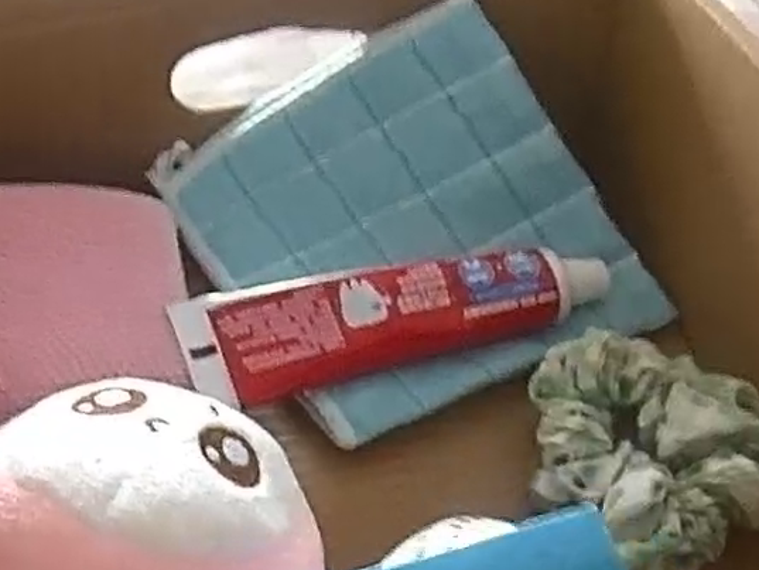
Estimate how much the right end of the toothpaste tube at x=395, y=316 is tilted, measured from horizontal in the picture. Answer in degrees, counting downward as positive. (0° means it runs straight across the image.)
-13
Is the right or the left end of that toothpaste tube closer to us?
left
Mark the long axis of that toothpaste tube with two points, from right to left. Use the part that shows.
x=608, y=272 and x=182, y=369
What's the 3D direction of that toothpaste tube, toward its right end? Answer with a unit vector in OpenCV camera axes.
x=0.93, y=-0.22, z=0.30
